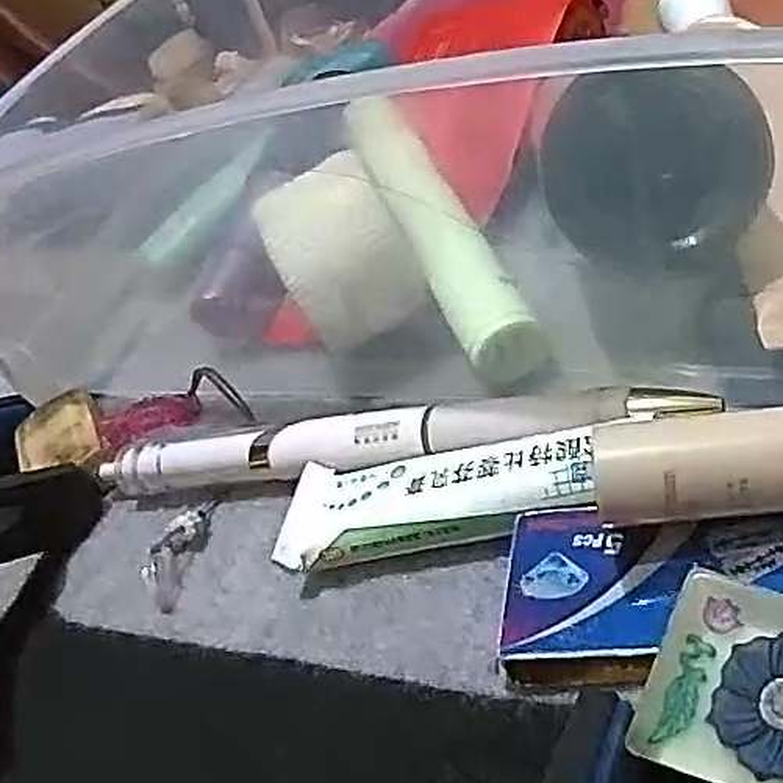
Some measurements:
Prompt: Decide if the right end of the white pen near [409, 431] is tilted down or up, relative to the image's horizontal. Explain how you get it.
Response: Ends: right [722, 391]; left [100, 480]
Result: up

